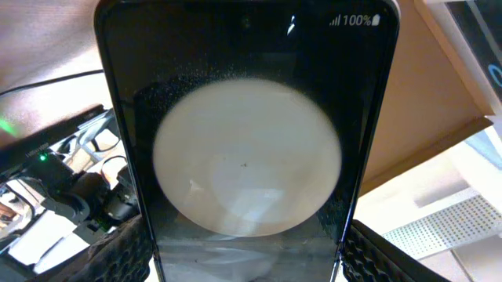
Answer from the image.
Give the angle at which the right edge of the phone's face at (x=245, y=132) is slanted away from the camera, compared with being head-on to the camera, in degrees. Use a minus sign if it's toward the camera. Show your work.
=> Normal (right, down, forward): x=-0.02, y=0.43, z=-0.90
Result: -2
